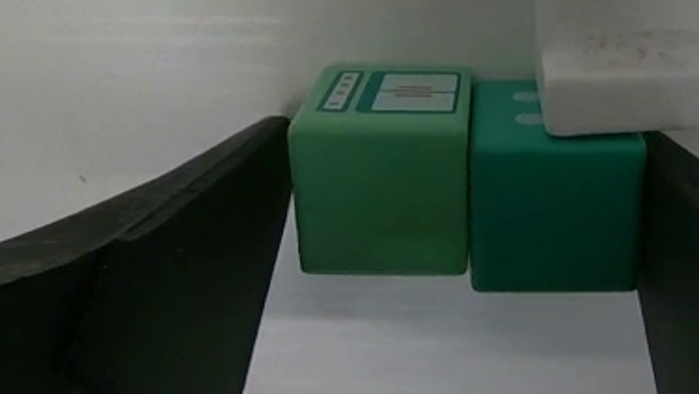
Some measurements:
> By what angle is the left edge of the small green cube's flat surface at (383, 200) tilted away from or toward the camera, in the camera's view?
away from the camera by 6 degrees
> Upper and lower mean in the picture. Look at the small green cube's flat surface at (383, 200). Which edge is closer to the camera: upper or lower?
the upper edge
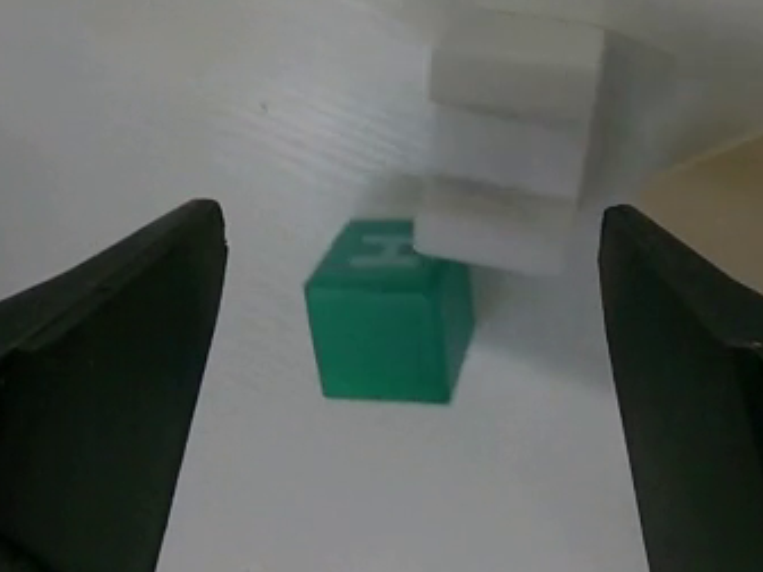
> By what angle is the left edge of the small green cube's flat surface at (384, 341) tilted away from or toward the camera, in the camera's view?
away from the camera by 17 degrees
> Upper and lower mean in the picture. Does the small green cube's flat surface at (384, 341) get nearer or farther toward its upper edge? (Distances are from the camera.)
nearer
